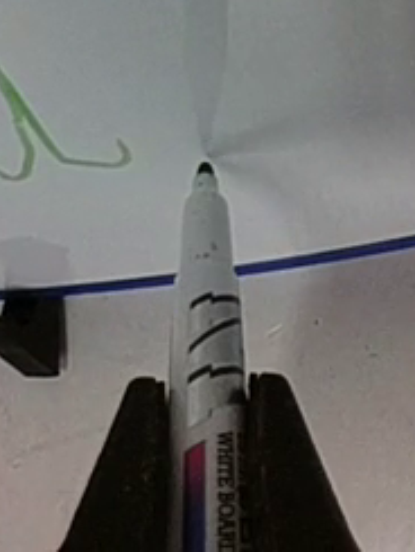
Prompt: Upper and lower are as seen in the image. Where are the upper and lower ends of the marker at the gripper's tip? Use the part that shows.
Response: x=207, y=163 and x=207, y=551

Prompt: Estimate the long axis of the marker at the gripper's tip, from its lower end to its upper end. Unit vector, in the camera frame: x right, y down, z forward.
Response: (0.00, -0.60, 0.80)

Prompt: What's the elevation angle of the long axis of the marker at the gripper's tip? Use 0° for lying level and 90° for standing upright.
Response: 43°.

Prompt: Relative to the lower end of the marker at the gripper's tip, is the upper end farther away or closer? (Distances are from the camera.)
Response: Farther away.

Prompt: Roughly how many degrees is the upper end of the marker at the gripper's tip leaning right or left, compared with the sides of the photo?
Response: 0°.

